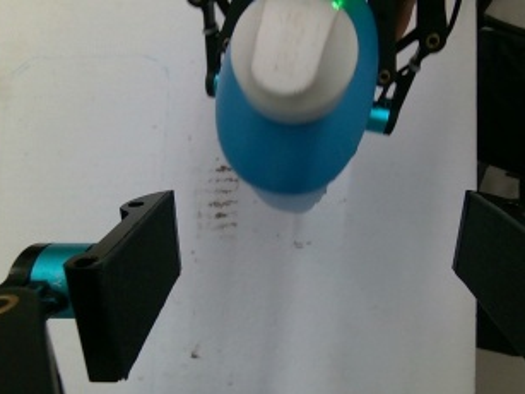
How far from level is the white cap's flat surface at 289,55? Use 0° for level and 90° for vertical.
7 deg
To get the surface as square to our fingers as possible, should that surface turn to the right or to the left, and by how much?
turn it to the right by 7 deg
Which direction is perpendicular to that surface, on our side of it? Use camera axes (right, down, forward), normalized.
(-0.18, 0.02, -0.98)
